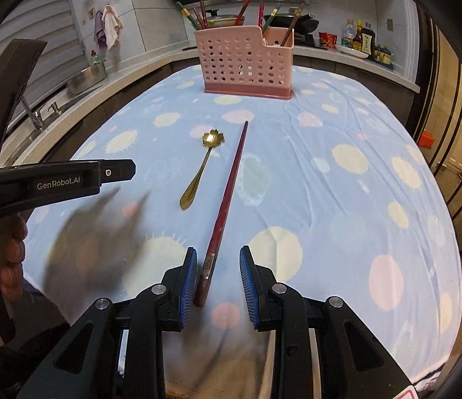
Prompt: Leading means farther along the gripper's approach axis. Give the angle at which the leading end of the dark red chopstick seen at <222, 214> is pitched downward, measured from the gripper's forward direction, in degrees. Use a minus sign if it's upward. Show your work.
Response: Ends: upper <247, 121>; lower <197, 306>
Axis, lower to upper (right, down, forward): [0.19, -0.76, 0.62]
Fingers: [-0.07, -0.22, 0.97]
Result: -39

